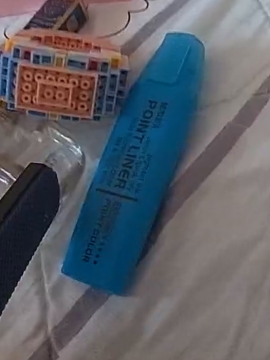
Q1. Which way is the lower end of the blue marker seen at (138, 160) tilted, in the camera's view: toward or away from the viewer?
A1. Toward the viewer

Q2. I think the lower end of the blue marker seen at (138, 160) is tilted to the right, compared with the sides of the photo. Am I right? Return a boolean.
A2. False

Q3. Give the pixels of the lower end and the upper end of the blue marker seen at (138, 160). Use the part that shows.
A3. (88, 284) and (192, 35)

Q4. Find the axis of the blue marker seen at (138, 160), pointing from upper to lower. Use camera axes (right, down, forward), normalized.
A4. (-0.37, 0.88, -0.30)

